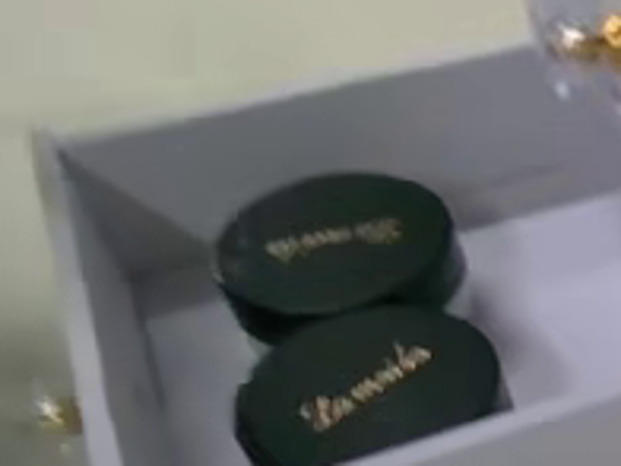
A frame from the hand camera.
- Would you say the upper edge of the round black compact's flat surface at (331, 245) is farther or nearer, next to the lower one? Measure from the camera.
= farther
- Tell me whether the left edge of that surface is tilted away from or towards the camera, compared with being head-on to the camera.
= away
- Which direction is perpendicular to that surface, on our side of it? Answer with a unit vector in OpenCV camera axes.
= (-0.25, -0.76, -0.61)
